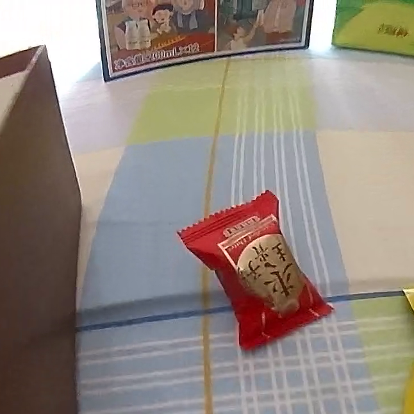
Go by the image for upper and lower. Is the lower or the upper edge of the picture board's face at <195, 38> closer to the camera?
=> Upper.
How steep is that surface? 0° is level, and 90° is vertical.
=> 89 deg.
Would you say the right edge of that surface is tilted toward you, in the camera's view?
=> No.
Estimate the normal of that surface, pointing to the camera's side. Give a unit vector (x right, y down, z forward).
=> x=0.25, y=0.56, z=-0.79
